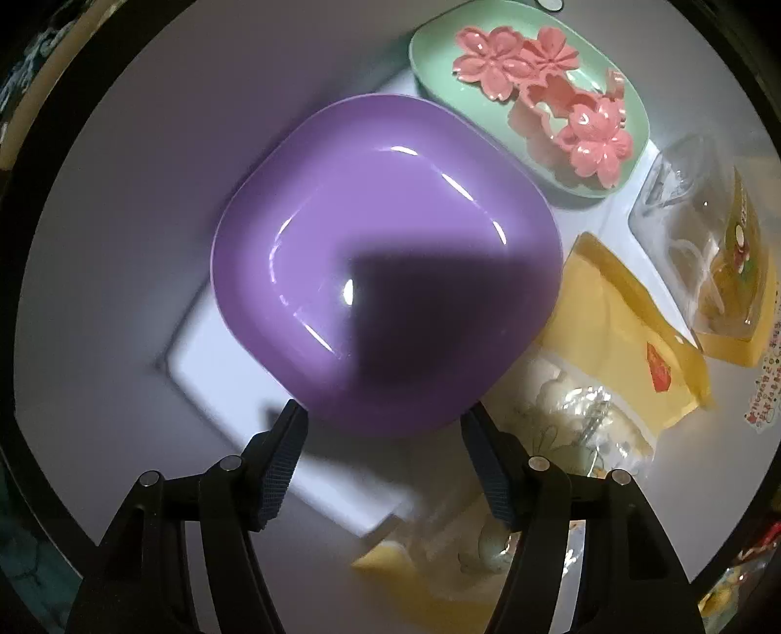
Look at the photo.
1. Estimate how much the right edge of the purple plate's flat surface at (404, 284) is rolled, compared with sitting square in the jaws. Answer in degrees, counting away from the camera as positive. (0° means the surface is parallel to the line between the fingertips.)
-4
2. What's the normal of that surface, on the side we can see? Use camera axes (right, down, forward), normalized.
(-0.05, 0.00, -1.00)
